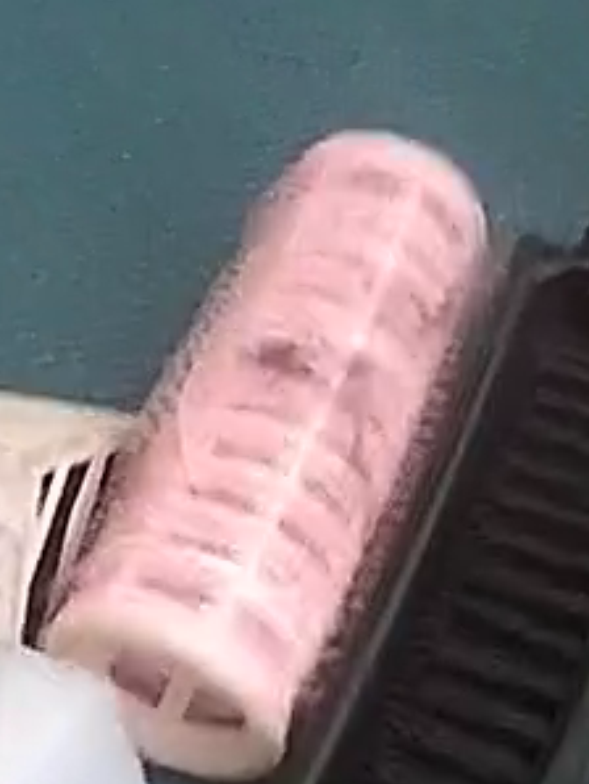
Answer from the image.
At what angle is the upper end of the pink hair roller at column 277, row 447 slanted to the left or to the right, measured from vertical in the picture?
right by 26 deg
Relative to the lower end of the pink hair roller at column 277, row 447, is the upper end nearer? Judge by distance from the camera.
no
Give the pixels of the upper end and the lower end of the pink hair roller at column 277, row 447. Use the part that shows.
column 416, row 143 and column 124, row 747
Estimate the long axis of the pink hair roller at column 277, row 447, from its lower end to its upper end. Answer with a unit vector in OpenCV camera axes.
x=0.36, y=-0.72, z=0.59
